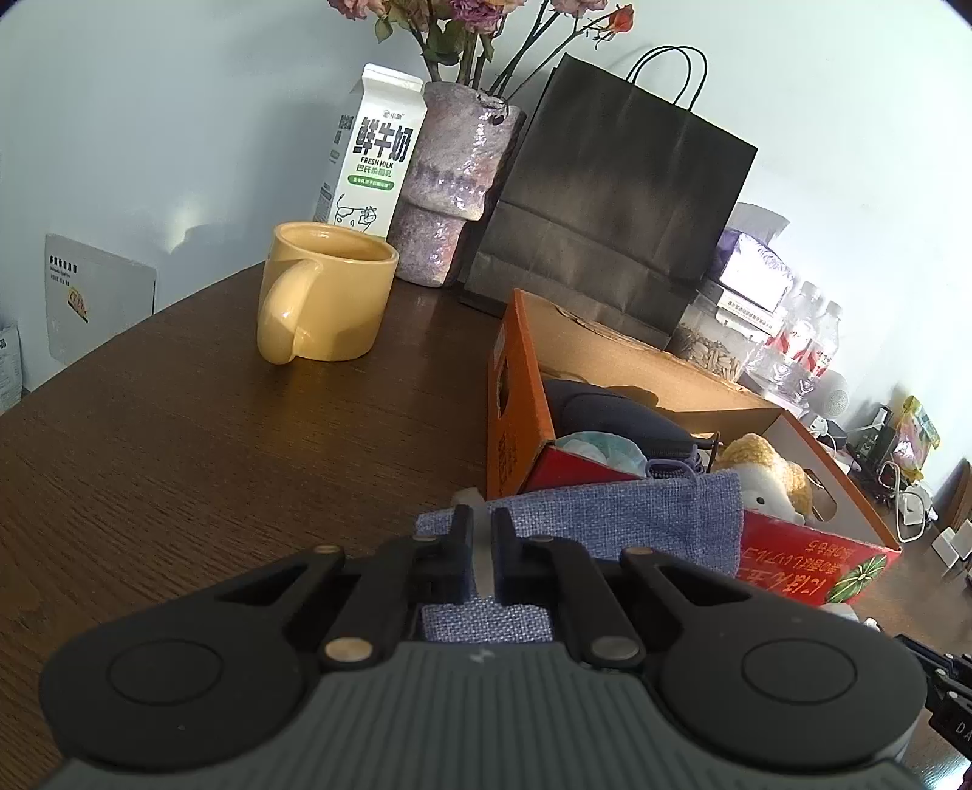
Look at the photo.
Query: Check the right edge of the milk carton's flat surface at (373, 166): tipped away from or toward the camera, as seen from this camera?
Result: away
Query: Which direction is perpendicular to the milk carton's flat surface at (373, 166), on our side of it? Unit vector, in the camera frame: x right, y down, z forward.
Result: [0.50, 0.56, -0.66]
